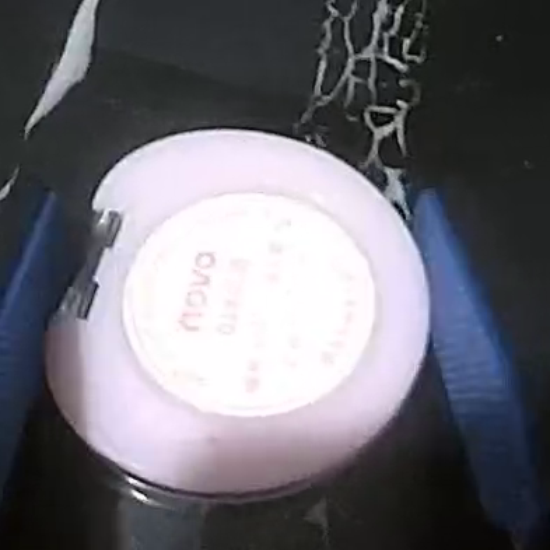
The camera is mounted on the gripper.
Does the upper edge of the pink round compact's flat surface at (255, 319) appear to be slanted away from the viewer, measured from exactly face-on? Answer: Yes.
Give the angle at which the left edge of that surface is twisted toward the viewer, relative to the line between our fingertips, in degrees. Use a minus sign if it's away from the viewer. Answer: 0
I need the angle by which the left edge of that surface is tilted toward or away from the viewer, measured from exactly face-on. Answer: 1° toward.
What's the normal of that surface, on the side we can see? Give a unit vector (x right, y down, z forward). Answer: [0.03, -0.43, -0.90]
